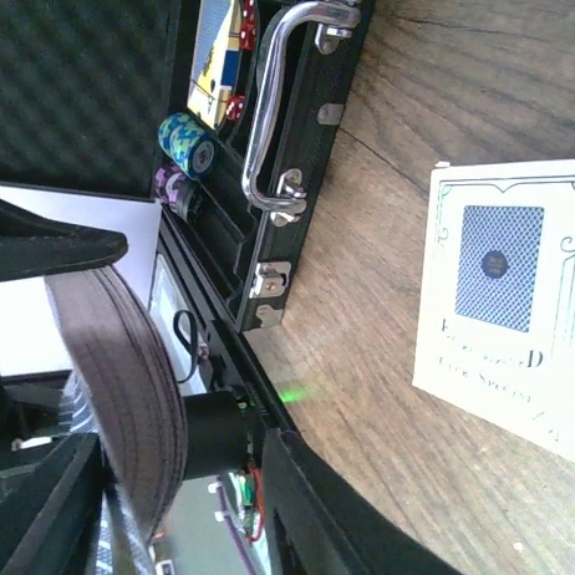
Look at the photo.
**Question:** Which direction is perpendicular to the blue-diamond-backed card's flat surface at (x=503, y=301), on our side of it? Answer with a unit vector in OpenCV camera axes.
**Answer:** x=-0.86, y=0.07, z=-0.51

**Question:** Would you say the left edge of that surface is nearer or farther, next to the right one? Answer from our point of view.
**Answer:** farther

